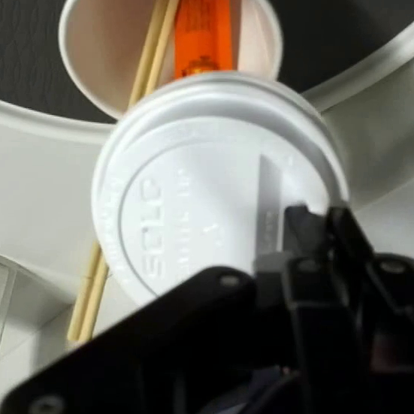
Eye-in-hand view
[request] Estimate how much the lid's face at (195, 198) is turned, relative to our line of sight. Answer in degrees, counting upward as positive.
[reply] -23
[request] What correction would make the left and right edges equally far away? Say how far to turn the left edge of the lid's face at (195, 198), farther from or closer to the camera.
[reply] Turn it 7° closer to the camera
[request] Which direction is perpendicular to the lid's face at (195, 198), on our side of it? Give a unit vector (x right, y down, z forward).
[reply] x=-0.09, y=0.40, z=-0.91
